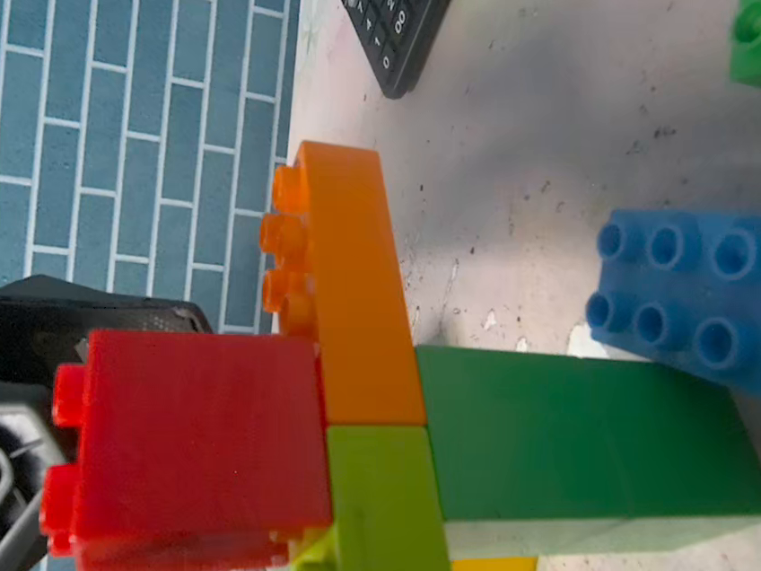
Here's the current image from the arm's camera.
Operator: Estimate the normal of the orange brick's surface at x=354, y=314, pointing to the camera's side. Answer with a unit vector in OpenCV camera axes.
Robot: (0.30, -0.58, -0.76)
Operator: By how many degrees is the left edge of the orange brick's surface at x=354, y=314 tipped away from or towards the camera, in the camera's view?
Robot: 18° towards the camera
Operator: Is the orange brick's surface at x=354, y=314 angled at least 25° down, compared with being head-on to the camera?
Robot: no
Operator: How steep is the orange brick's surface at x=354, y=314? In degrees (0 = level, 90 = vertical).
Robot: 87°
